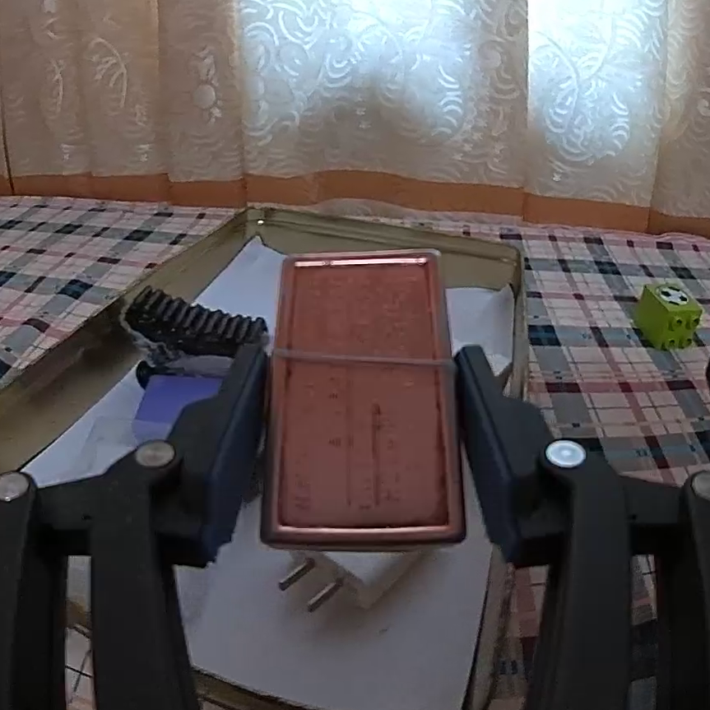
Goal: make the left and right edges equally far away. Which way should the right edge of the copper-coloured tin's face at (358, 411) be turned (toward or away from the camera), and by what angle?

turn it away from the camera by 2°

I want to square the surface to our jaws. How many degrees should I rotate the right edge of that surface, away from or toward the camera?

turn it away from the camera by 2°

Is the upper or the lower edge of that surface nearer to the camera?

lower

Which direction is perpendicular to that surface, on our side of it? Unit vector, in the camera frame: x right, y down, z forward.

[-0.03, -0.45, -0.89]

